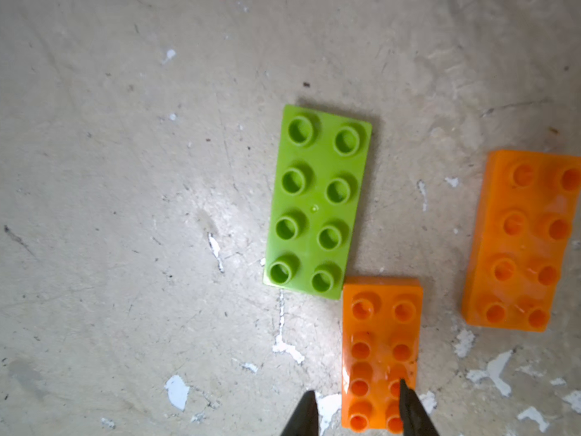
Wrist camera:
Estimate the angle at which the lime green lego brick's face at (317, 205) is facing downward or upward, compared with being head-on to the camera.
Down by 5 degrees
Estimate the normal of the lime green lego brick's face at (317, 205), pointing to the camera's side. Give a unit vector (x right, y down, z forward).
x=-0.23, y=0.12, z=-0.97
